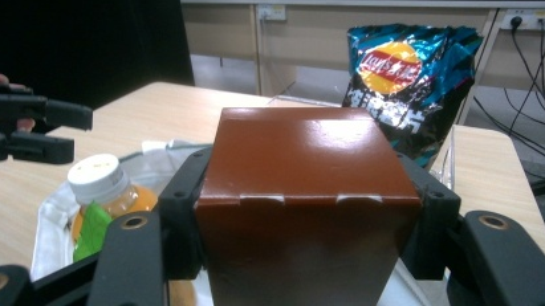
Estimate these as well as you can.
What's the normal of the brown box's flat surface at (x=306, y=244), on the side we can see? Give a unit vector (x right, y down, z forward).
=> x=0.04, y=0.56, z=-0.82
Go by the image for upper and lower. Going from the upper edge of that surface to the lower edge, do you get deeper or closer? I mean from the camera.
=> Deeper.
